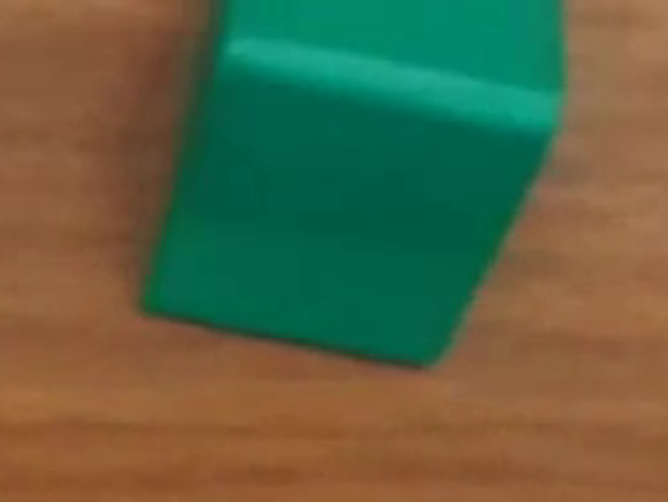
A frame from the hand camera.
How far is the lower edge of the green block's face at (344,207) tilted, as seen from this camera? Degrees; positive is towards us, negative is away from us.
-43
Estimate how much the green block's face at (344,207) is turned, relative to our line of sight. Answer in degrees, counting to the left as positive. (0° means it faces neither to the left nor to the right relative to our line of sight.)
3
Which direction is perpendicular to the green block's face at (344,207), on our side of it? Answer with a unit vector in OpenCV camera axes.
(-0.04, 0.70, -0.71)
